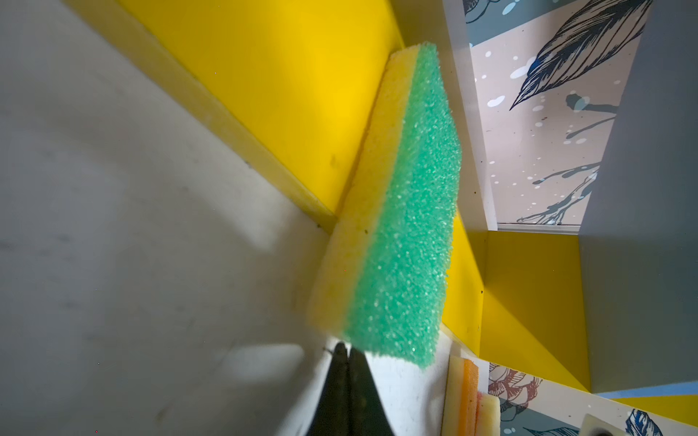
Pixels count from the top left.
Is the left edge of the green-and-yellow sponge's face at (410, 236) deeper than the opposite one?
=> No
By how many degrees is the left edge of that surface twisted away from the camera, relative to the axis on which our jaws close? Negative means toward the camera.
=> -49
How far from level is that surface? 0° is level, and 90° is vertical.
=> 5 degrees
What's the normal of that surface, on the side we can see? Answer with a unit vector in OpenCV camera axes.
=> (0.77, 0.00, -0.64)
